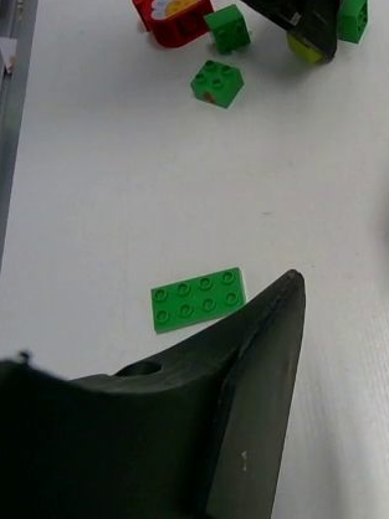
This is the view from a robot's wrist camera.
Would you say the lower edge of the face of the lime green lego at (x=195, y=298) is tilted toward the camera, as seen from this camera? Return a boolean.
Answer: true
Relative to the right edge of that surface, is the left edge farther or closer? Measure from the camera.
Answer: farther
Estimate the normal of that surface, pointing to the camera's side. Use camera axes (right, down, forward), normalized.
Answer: [-0.31, -0.35, -0.88]
